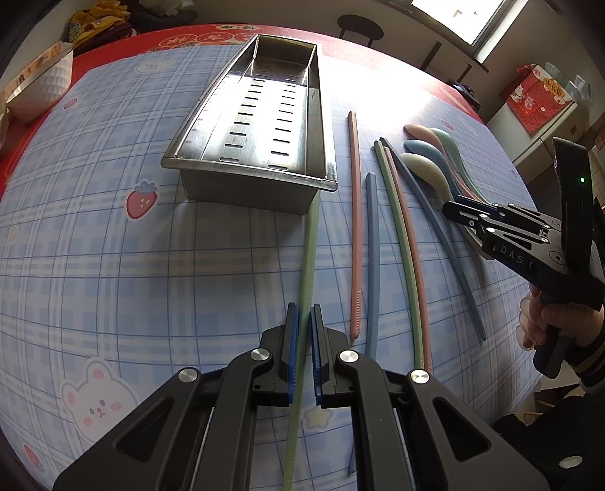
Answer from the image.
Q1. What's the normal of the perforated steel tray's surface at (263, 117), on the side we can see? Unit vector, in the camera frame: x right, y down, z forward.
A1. (0.24, -0.40, -0.88)

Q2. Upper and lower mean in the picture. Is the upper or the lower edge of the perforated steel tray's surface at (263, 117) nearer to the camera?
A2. the lower edge

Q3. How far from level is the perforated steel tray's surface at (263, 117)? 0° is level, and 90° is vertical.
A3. 0 degrees

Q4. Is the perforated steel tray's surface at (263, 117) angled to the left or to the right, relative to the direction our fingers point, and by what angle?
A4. 16 degrees to the right

